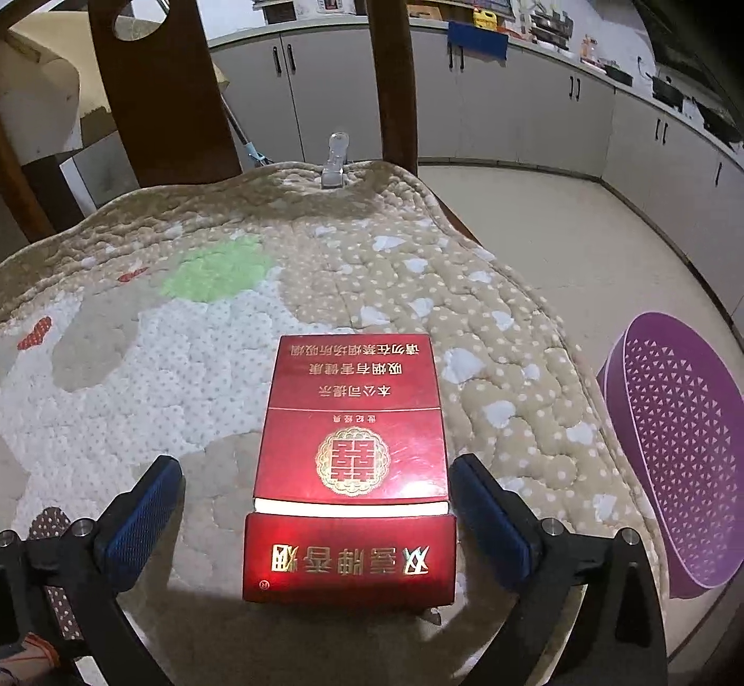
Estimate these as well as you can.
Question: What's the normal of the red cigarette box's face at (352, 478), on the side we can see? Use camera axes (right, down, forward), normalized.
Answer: (0.03, -0.65, -0.76)

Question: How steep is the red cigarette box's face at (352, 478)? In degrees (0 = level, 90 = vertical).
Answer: 3°

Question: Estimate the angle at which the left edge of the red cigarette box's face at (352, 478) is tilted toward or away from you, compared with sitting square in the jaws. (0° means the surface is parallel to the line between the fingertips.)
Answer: 6° away

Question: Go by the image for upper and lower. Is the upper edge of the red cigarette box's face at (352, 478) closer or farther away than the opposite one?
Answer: farther away

